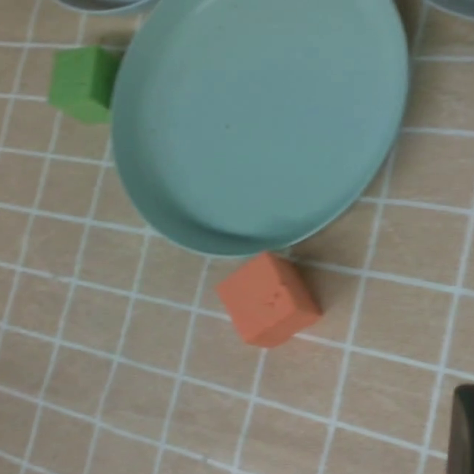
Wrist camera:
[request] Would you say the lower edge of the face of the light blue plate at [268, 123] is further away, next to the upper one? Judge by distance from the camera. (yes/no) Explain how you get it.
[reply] Normal (right, down, forward): (-0.49, -0.21, -0.84)
Result: No.
